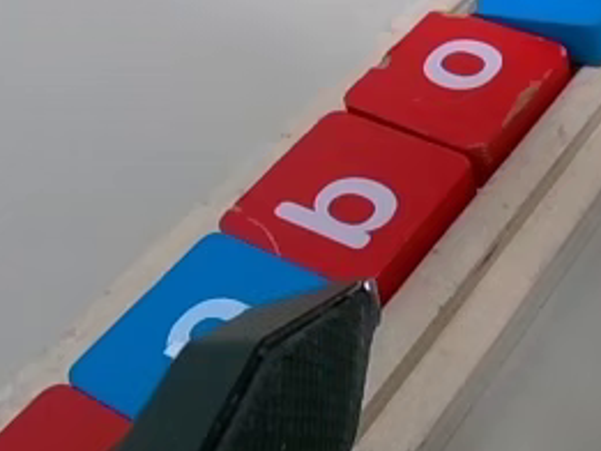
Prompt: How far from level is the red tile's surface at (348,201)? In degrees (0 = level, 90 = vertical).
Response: 4°

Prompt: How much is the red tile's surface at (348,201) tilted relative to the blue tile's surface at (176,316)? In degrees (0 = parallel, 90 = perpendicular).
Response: 4°

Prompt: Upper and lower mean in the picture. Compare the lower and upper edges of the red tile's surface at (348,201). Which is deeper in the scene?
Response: the upper edge

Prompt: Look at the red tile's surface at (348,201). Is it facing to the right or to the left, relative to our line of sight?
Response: to the left

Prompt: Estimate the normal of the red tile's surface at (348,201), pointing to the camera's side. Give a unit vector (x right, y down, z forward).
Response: [-0.21, -0.68, -0.70]

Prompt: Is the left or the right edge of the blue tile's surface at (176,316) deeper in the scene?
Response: the left edge

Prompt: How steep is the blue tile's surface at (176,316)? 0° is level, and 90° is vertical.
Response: 0°

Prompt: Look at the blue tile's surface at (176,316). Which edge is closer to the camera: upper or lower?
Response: the lower edge

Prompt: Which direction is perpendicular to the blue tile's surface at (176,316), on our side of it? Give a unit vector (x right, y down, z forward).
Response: [-0.27, -0.65, -0.71]

